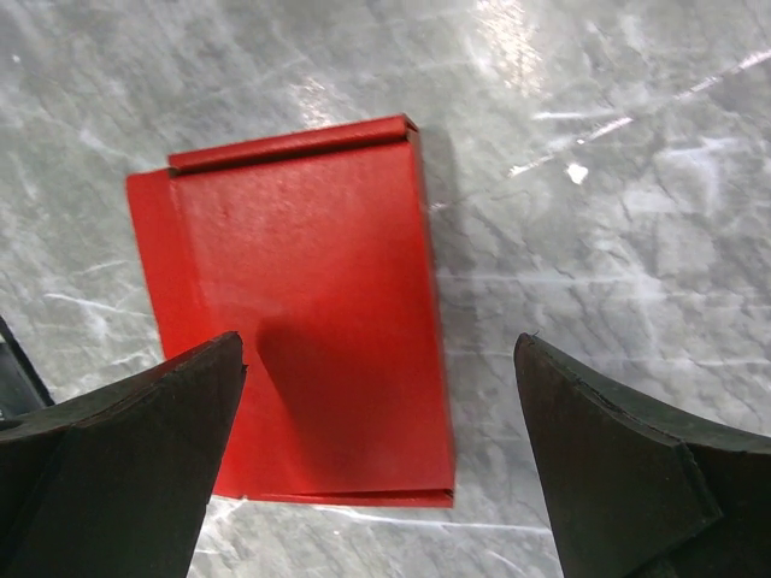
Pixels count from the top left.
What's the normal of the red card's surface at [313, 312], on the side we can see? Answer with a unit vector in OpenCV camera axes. (-0.20, 0.23, -0.95)
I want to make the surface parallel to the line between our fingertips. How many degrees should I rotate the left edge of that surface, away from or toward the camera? turn it 10° toward the camera
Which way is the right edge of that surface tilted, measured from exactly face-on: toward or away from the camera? toward
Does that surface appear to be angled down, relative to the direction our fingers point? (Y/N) N
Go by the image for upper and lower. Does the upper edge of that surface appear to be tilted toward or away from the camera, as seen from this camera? toward
